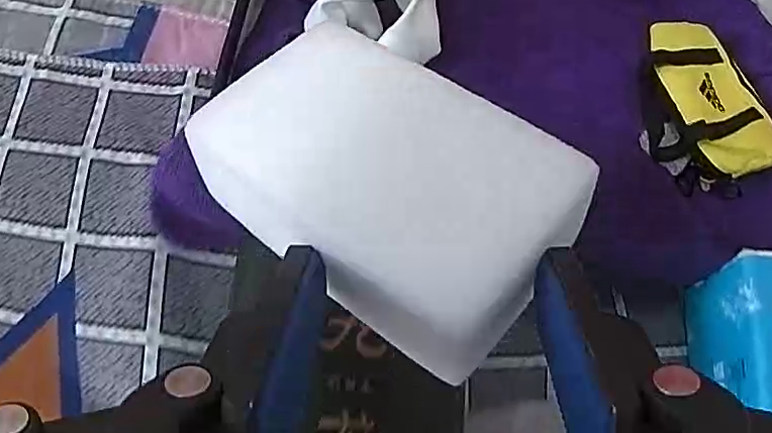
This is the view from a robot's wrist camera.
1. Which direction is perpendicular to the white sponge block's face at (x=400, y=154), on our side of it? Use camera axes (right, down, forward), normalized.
(0.04, -0.51, -0.86)
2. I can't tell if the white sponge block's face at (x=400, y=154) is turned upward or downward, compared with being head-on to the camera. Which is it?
Upward
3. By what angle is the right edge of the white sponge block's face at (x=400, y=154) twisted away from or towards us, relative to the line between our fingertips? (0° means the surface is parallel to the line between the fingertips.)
5° away from us
